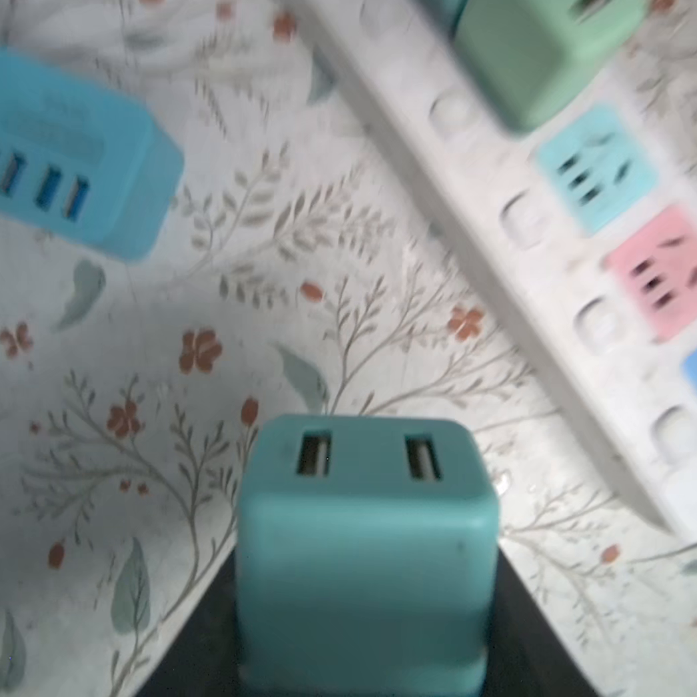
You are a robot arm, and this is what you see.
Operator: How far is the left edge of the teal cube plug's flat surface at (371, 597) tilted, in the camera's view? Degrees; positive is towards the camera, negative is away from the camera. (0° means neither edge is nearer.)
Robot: -1
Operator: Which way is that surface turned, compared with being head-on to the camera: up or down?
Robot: down
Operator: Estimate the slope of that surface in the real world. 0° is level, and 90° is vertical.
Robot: 16 deg
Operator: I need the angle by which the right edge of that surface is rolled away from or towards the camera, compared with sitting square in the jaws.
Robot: towards by 2 deg
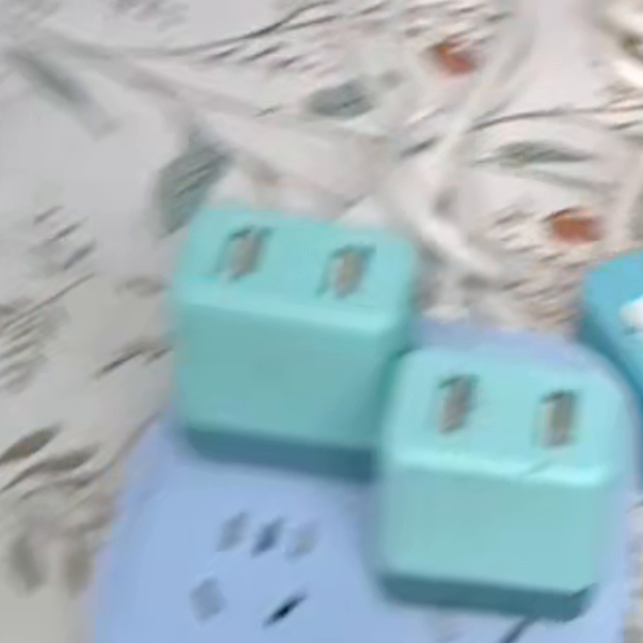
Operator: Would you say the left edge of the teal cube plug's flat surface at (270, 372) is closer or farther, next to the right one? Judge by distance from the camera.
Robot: farther
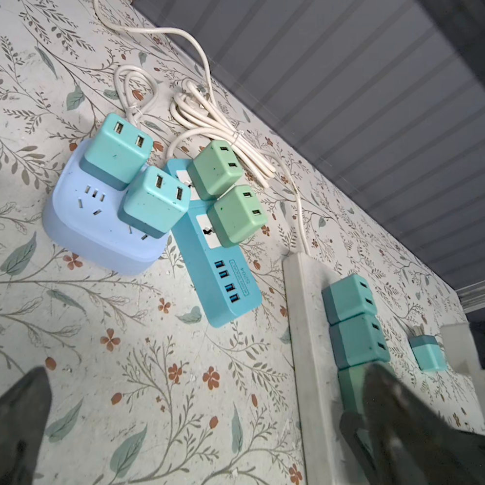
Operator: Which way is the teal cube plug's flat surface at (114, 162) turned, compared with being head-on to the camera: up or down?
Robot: down
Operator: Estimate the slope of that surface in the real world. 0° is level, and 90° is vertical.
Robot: 88 deg
